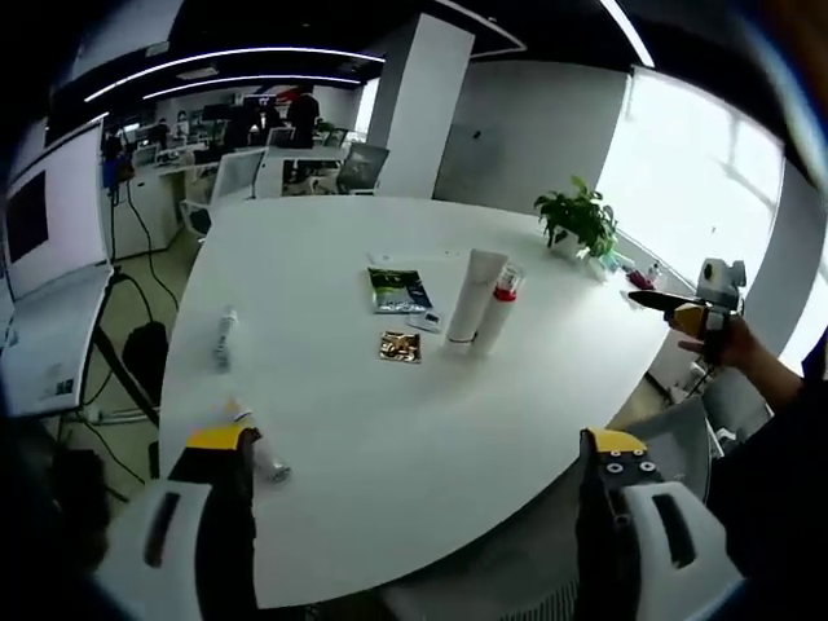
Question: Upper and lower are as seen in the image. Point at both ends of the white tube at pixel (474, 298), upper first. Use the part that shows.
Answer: (491, 250) and (456, 346)

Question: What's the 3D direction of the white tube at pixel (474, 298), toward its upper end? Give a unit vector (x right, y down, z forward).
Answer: [0.19, -0.80, -0.57]

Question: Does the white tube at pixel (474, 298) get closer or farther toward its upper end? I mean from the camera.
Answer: closer

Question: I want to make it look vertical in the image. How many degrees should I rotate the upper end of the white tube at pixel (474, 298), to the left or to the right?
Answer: turn it left by 20°

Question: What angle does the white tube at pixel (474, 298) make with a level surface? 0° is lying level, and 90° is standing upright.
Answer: 88°

